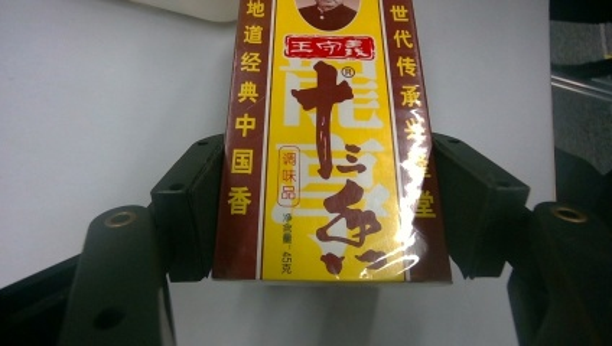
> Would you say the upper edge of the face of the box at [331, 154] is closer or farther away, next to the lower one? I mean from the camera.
Farther away
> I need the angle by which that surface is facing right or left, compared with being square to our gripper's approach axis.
Right by 2 degrees
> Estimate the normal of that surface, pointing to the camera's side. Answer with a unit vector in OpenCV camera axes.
(0.03, -0.34, -0.94)
